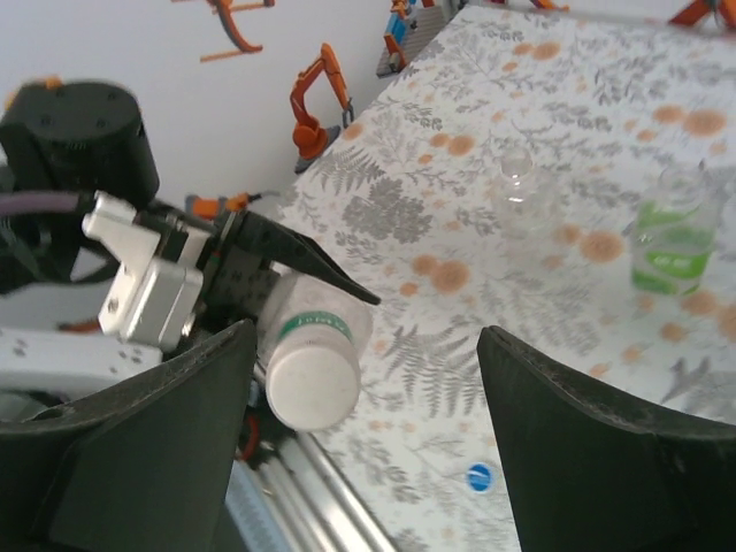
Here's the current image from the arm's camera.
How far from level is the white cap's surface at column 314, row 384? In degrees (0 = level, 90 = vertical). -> 49°
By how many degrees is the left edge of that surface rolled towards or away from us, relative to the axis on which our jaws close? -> towards by 5°
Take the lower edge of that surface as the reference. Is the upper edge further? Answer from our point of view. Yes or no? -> no
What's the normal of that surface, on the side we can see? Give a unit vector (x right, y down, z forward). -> (0.08, 0.15, -0.99)
